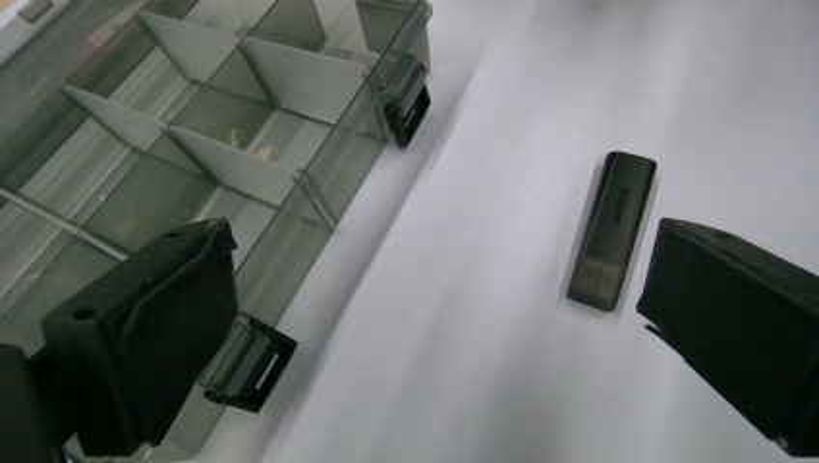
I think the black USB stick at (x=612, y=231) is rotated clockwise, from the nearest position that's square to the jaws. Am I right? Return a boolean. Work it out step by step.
Ends: upper (x=637, y=155); lower (x=588, y=304)
Axis, lower to upper (right, down, forward): [0.43, -0.86, 0.29]
Fingers: [0.00, -0.30, 0.95]
Result: true
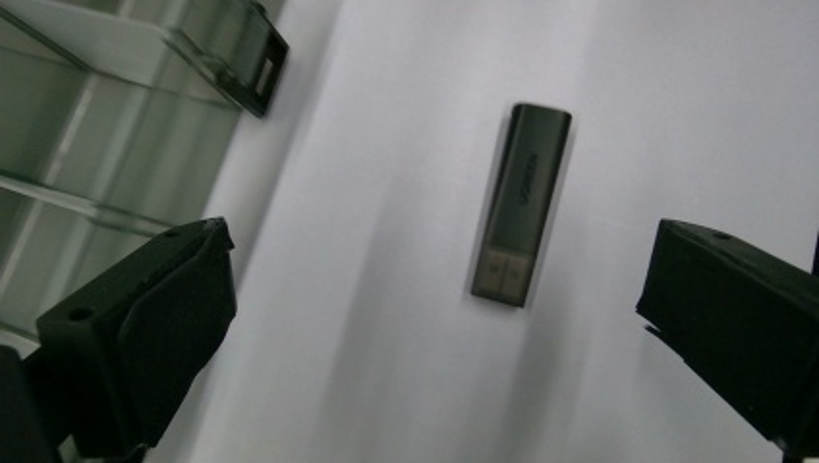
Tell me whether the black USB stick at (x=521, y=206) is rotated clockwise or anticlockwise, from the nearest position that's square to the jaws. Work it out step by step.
Ends: upper (x=545, y=106); lower (x=498, y=301)
Axis, lower to upper (right, down, forward): [0.25, -0.96, 0.08]
Fingers: [0.00, -0.30, 0.95]
Result: clockwise
